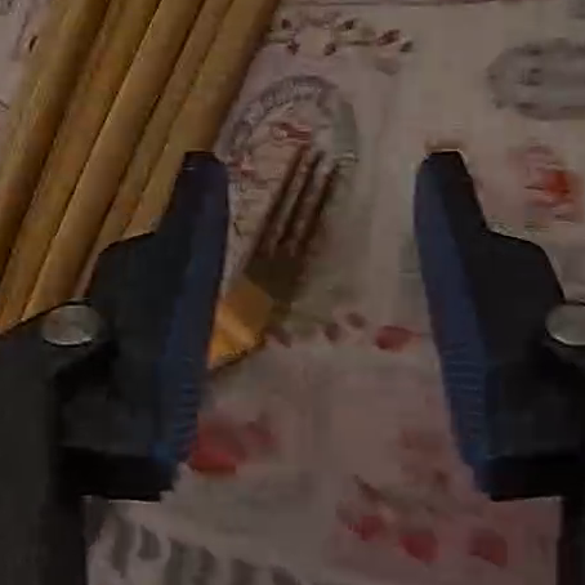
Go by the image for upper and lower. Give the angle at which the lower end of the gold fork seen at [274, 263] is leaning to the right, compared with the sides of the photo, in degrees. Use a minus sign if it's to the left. -25
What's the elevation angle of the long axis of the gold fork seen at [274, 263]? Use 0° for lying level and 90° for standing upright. 5 degrees
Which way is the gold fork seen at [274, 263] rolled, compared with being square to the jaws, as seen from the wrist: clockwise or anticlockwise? clockwise
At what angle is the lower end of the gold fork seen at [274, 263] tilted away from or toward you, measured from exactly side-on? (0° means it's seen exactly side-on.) toward by 8 degrees
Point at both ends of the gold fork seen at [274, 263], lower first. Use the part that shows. [222, 373] and [325, 151]
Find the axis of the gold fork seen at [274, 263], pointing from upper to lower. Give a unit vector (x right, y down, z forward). [-0.40, 0.91, -0.12]
